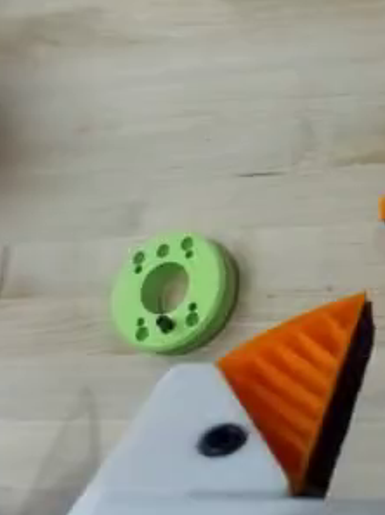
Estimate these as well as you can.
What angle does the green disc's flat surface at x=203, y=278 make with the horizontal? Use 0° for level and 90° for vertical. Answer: 0 degrees
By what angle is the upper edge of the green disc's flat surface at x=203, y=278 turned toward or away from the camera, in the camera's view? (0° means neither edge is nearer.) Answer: away by 21 degrees
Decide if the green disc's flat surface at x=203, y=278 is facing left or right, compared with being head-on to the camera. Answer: left
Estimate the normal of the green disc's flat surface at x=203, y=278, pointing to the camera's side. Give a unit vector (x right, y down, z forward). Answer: (-0.56, -0.32, -0.77)
